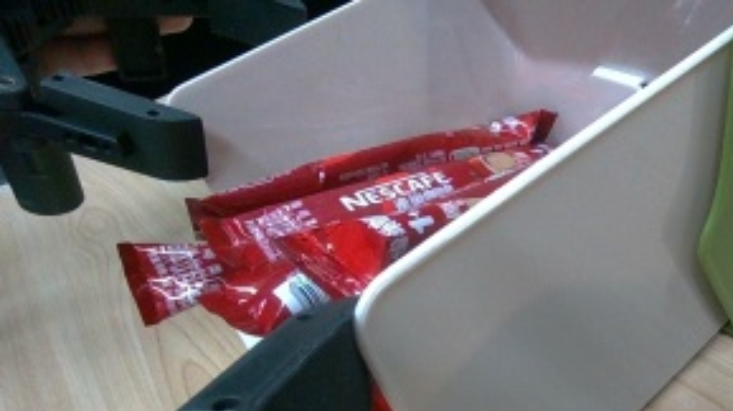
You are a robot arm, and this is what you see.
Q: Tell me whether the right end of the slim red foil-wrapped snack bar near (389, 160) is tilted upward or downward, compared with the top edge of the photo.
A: upward
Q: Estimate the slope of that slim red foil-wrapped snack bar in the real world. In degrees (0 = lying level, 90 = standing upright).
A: 13°
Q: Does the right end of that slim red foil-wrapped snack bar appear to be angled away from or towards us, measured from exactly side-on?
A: away from us
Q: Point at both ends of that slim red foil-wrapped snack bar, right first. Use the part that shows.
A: (557, 119) and (201, 206)
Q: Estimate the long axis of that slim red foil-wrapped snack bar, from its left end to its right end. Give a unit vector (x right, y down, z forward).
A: [0.94, -0.29, 0.20]
